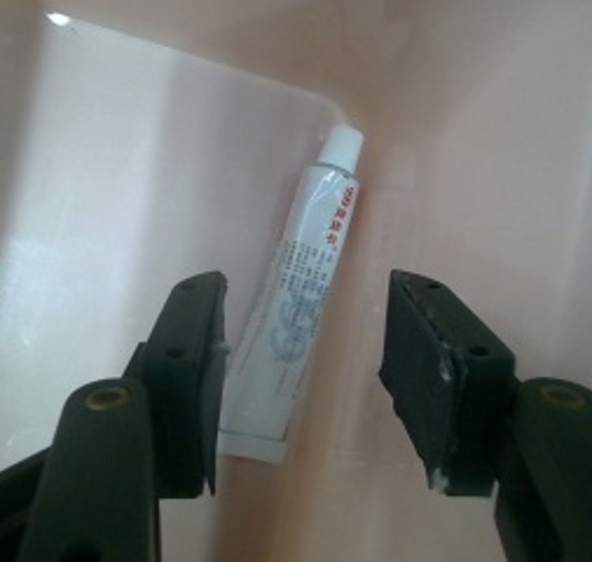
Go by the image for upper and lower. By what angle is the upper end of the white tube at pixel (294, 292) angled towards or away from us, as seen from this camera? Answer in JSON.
{"direction": "towards", "degrees": 2}
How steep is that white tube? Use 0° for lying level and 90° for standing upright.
5°
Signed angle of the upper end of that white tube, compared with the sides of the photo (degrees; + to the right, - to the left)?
19
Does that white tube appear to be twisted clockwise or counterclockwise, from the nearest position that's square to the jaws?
CW
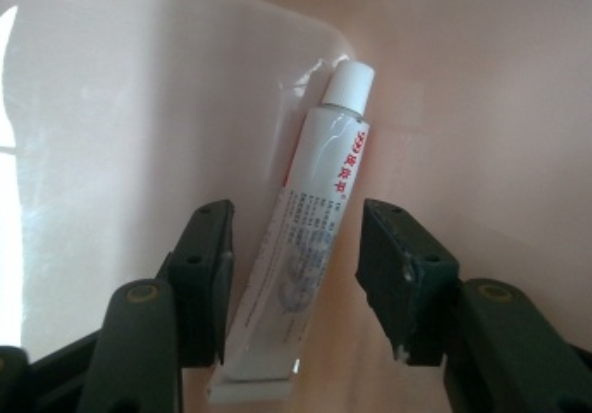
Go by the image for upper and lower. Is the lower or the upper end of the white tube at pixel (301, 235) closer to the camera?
Upper
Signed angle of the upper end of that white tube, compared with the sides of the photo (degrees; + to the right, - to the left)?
19
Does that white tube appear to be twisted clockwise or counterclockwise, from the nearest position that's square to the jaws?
CW
